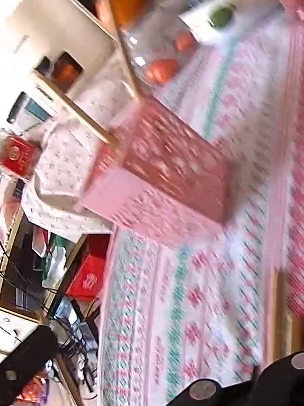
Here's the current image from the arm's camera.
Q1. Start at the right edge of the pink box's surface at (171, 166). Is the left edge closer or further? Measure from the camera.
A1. Closer.

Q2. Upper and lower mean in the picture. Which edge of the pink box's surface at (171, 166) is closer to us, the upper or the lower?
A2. Lower.

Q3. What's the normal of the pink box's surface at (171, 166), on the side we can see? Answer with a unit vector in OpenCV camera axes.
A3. (0.56, -0.30, -0.77)

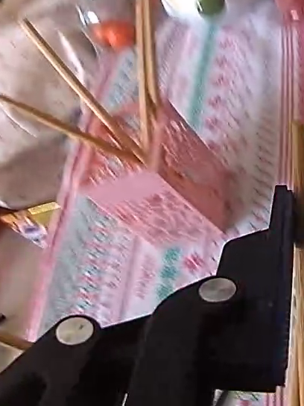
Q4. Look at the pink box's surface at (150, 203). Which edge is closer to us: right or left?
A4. Right.

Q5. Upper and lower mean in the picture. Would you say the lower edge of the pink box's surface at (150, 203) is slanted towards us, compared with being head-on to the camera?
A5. No.

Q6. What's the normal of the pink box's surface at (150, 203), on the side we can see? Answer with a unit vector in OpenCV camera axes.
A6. (-0.12, 0.85, -0.51)

